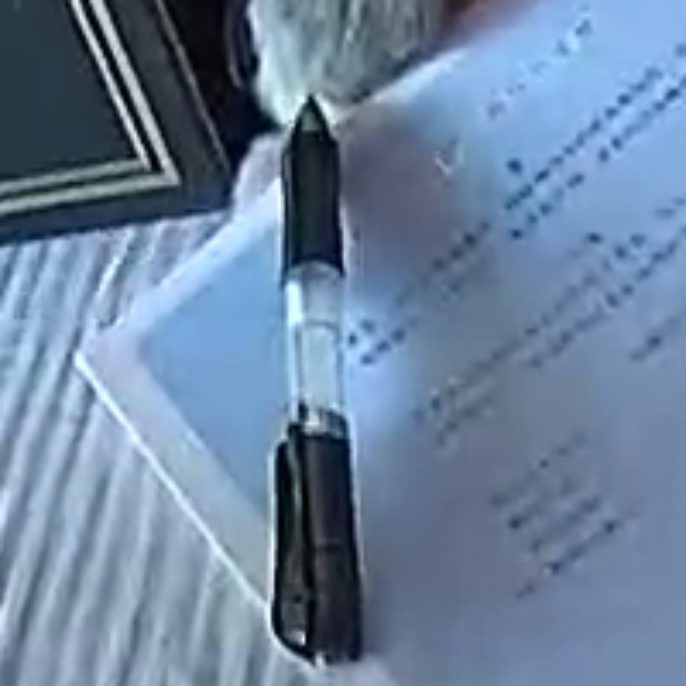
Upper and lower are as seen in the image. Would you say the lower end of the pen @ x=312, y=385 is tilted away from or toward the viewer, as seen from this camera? Toward the viewer
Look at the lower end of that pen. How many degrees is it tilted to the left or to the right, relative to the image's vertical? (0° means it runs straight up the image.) 0 deg
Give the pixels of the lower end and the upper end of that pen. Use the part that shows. x=319, y=667 and x=316, y=104
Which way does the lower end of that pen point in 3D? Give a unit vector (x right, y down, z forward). (0.03, 0.72, -0.69)
